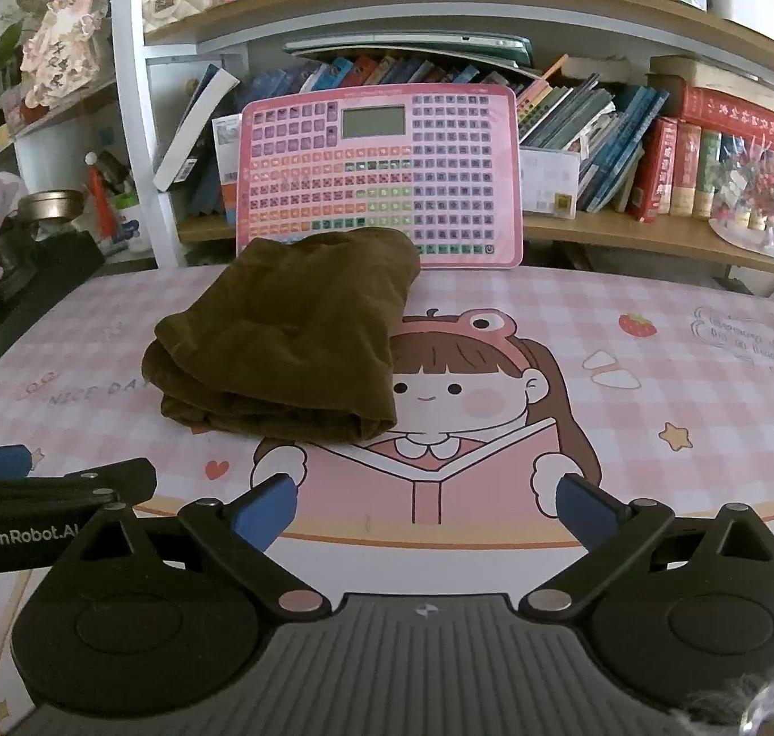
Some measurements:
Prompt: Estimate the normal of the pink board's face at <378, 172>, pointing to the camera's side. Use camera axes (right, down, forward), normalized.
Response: (-0.10, 0.20, -0.98)

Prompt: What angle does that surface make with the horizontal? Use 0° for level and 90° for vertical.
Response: 63 degrees

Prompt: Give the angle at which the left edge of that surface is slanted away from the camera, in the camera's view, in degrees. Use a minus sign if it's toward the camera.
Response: 7

